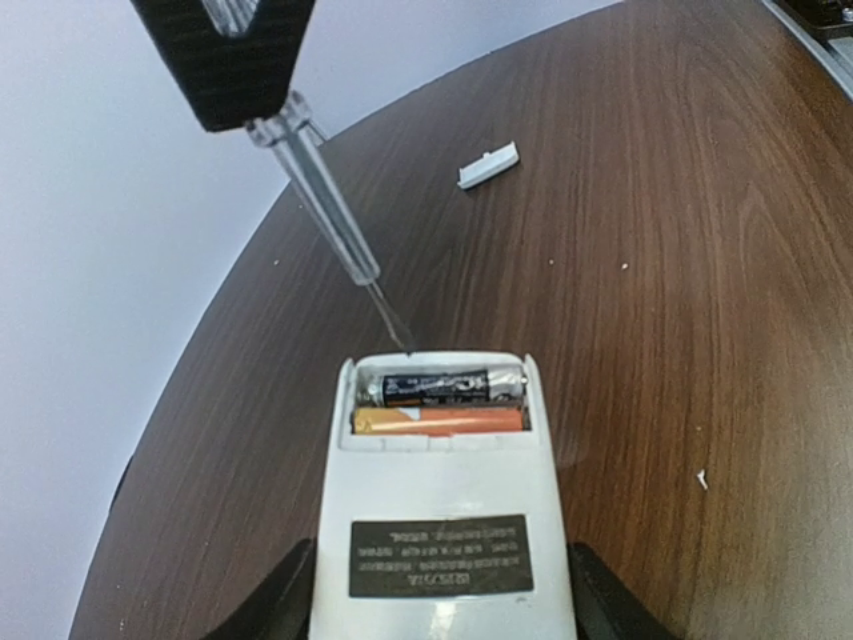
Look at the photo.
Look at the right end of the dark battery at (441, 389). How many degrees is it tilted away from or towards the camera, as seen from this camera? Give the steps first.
Ends: right (526, 385); left (357, 392)
Axis, left to right (right, down, forward): [0.99, -0.06, -0.11]
Result: Towards by 5 degrees
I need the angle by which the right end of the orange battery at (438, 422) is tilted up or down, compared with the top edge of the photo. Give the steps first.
Ends: right (522, 420); left (353, 421)
Result: 0 degrees
